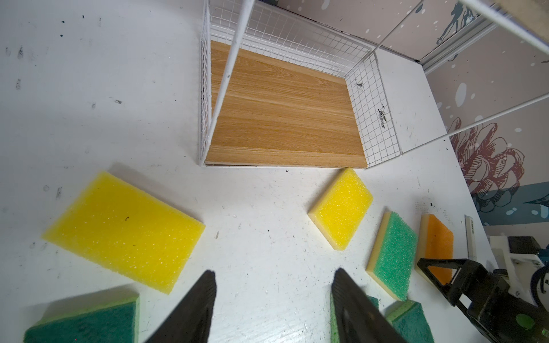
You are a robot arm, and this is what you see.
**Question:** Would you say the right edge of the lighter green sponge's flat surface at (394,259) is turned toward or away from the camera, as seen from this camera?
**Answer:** away

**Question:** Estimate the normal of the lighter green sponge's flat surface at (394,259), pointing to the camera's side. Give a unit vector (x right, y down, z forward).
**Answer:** x=0.41, y=-0.29, z=-0.86

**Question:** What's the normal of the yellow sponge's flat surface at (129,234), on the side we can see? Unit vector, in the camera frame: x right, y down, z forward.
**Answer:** x=0.44, y=-0.27, z=-0.86

